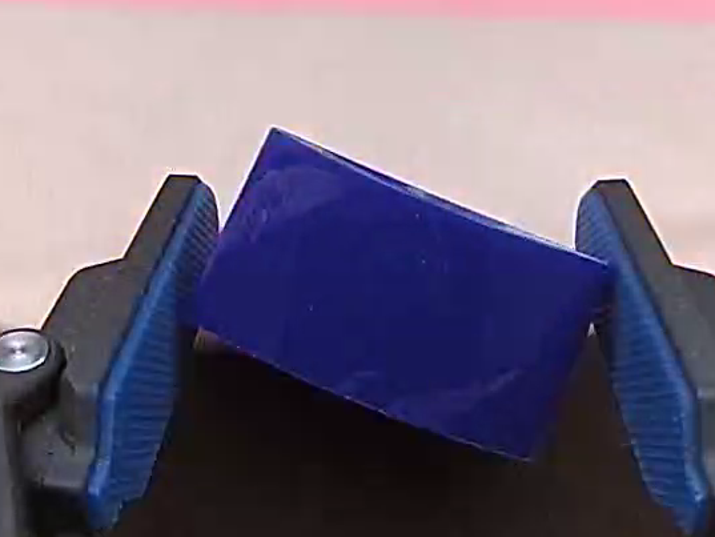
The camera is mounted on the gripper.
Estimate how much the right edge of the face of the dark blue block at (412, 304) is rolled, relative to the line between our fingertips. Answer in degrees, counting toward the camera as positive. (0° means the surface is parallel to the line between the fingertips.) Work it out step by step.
Normal (right, down, forward): [-0.05, 0.10, -0.99]
Line between the fingertips: [1.00, 0.01, -0.03]
Result: 1
